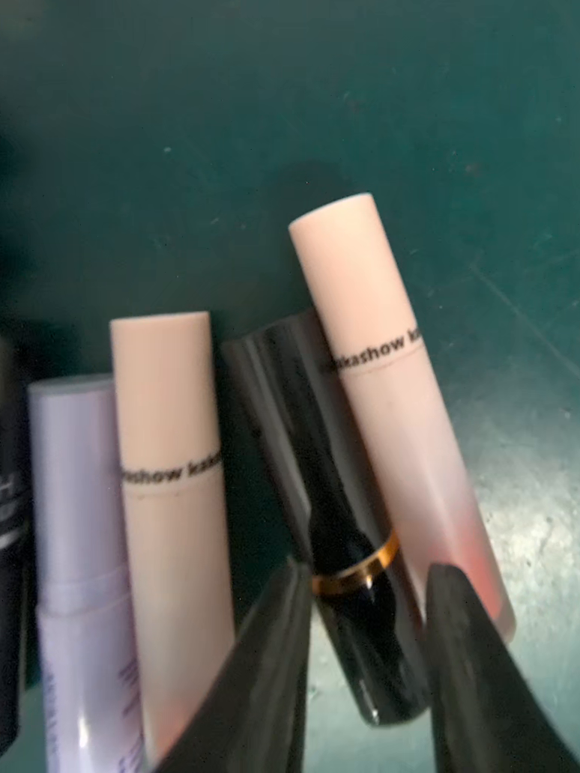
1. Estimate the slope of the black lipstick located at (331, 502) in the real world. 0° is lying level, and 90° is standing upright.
7 degrees
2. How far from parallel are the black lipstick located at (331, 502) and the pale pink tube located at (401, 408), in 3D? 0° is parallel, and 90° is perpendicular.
1 degree
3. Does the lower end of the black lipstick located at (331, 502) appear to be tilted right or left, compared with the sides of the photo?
right
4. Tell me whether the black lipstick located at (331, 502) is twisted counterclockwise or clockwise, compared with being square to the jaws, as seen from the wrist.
counterclockwise
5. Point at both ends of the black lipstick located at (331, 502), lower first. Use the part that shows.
(408, 720) and (269, 324)
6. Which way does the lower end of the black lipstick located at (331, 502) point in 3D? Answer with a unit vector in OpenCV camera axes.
(0.36, 0.93, 0.02)
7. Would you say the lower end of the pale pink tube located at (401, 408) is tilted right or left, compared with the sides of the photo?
right
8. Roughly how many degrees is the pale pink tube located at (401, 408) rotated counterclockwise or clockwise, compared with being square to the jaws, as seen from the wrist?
counterclockwise by 24 degrees
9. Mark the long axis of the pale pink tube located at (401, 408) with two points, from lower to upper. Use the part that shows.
(488, 648) and (326, 204)
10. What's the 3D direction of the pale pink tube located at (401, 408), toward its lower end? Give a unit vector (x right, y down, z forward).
(0.36, 0.93, 0.04)
